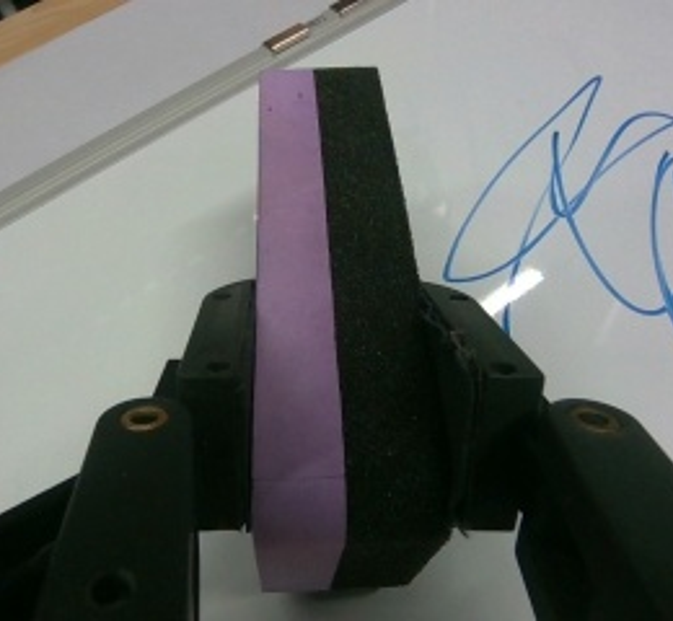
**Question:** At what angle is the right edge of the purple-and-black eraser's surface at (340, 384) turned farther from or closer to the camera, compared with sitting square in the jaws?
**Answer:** farther by 1 degree

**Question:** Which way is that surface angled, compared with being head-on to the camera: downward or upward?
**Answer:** up

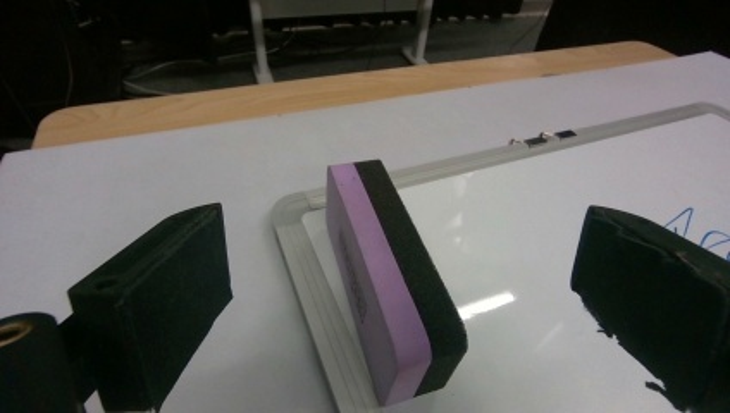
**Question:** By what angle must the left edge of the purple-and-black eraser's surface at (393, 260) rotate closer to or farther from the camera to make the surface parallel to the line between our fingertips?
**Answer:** turn it farther from the camera by 2 degrees

